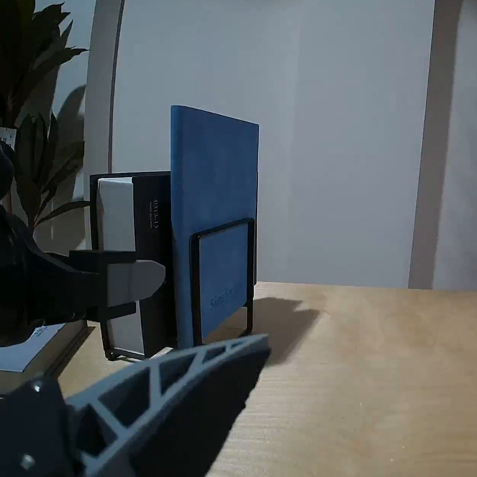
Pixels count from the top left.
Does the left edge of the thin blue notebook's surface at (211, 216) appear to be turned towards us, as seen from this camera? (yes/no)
yes
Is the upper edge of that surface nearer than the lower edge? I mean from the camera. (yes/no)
yes
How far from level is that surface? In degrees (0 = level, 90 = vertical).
90°
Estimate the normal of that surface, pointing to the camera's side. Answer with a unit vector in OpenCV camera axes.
[0.90, 0.09, -0.42]
